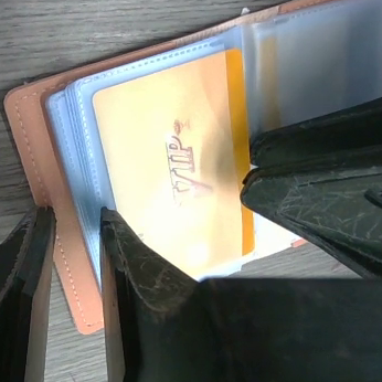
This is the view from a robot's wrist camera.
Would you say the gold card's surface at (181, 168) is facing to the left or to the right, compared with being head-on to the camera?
To the right
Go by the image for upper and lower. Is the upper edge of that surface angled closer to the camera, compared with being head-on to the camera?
Yes
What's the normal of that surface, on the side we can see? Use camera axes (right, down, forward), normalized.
x=0.47, y=0.36, z=-0.81
